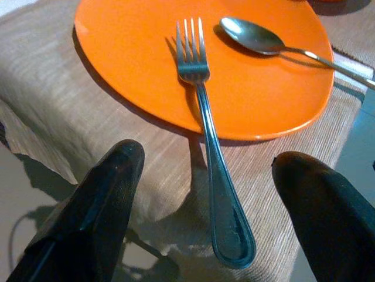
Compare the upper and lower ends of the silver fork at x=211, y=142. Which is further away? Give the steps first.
Ends: upper x=182, y=20; lower x=240, y=268
Axis, lower to upper (right, down, forward): x=-0.14, y=-0.82, z=0.55
Result: Upper
